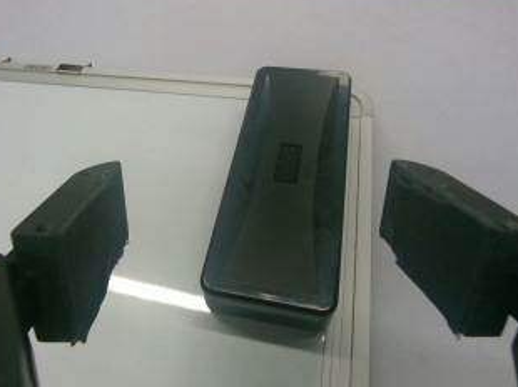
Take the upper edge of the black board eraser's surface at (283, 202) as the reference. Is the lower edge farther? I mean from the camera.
No
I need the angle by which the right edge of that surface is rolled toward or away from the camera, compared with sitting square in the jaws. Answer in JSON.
{"direction": "toward", "degrees": 5}
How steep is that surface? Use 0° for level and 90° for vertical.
2°
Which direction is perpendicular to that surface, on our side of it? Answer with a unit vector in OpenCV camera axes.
(-0.01, -0.52, -0.85)
